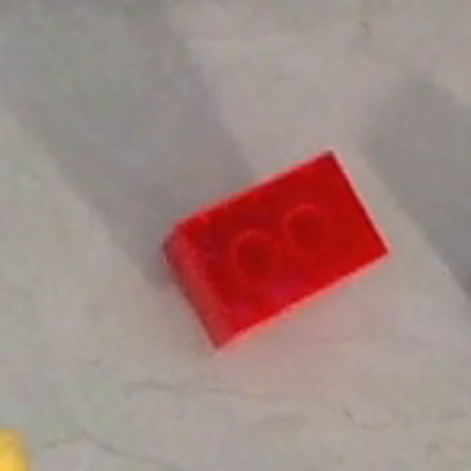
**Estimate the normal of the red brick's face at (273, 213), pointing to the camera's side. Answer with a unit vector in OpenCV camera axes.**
x=0.24, y=-0.26, z=-0.94

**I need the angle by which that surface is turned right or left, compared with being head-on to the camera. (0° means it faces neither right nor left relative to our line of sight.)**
16° right.

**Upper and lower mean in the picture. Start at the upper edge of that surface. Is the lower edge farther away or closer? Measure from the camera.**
Closer.

